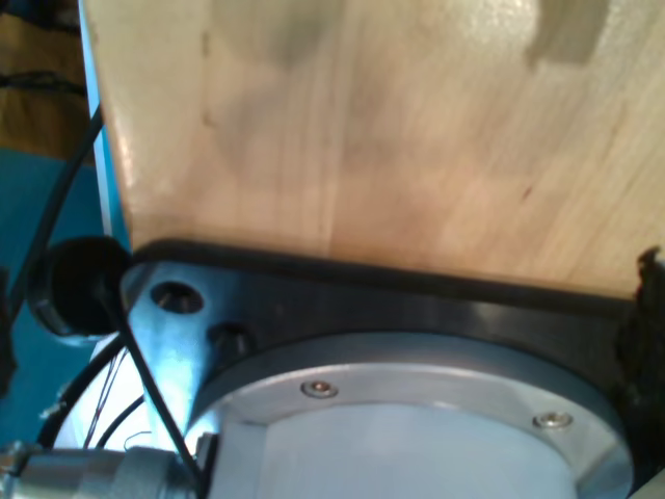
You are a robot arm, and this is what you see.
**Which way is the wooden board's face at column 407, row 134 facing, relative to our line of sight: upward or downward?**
down

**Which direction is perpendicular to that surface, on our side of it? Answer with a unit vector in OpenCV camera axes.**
[-0.08, 0.72, -0.69]

